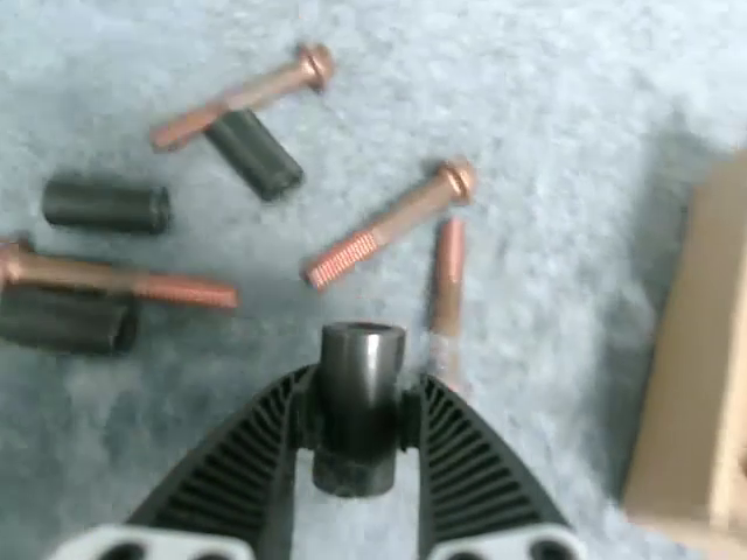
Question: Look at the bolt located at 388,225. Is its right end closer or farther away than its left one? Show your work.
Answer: Ends: right 472,167; left 306,282
Axis, left to right (right, down, forward): (0.77, -0.56, 0.29)
Result: Farther away.

